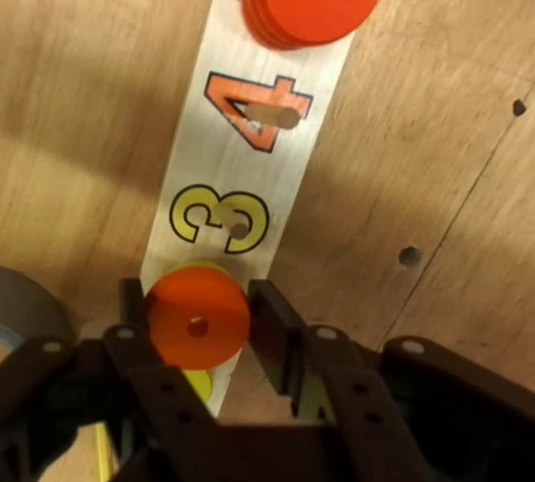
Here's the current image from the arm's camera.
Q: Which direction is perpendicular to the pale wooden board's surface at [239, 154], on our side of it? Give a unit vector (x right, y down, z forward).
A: (0.25, 0.32, -0.92)
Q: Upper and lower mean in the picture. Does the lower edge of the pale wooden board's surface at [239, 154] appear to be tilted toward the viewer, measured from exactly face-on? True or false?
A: false
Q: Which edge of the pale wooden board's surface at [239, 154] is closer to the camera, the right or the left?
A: left
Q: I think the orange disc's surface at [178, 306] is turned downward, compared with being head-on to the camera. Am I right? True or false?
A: true
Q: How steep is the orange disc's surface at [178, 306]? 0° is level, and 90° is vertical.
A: 7°
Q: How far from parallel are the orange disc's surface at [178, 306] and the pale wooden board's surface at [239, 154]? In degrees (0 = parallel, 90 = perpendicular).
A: 7°
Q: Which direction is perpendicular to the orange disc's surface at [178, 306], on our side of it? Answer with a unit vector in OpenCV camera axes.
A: (0.29, 0.21, -0.93)
